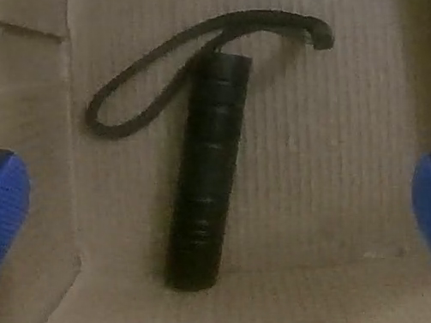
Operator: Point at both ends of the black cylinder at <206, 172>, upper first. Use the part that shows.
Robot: <230, 53> and <183, 290>
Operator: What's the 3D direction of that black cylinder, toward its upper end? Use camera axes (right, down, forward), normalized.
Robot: x=0.19, y=-0.97, z=-0.13
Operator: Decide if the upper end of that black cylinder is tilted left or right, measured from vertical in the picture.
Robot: Right
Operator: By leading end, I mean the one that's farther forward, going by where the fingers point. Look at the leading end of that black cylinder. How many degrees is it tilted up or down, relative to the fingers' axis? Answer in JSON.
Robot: {"direction": "up", "degrees": 66}
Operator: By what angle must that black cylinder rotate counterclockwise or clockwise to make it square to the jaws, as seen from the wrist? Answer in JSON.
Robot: {"turn": "counterclockwise", "degrees": 12}
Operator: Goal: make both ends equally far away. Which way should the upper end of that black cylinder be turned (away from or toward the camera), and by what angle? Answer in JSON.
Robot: {"turn": "away", "degrees": 9}
